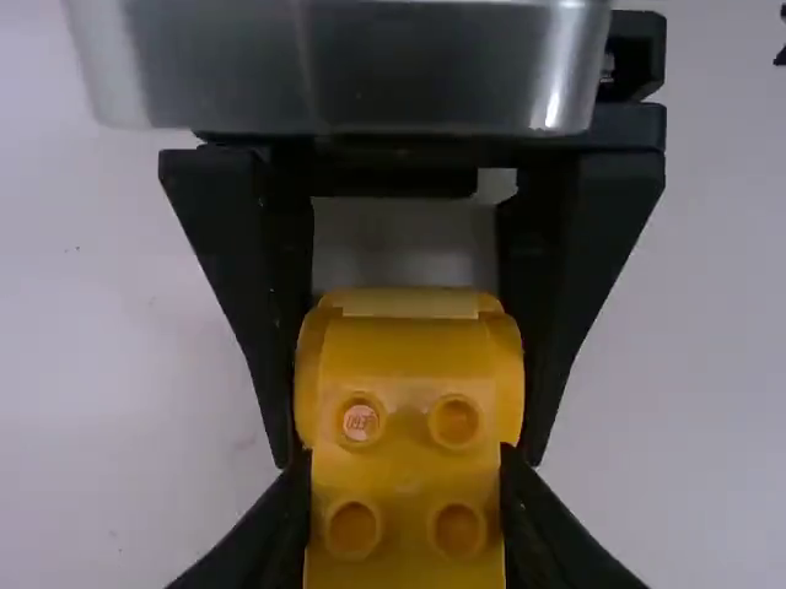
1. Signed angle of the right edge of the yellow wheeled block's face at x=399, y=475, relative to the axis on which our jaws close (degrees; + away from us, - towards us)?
-1
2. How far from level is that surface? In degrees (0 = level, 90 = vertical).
3 deg
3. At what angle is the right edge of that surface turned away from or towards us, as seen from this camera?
1 deg towards
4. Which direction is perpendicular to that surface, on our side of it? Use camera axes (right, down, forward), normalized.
[-0.04, -0.35, -0.94]
